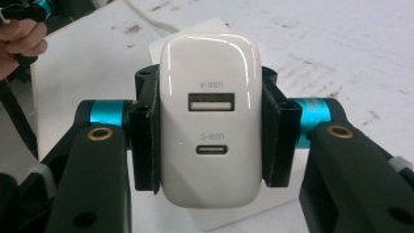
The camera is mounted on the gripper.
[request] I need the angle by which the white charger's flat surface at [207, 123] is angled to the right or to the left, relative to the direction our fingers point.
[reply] Left by 7 deg.
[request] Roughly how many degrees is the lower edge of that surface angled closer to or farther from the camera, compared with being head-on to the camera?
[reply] Farther by 8 deg.
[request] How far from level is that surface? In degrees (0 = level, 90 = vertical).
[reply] 53 deg.
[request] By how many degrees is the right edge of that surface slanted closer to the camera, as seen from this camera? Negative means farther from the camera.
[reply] 1
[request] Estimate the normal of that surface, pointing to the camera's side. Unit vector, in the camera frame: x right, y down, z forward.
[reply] x=-0.02, y=0.11, z=-0.99
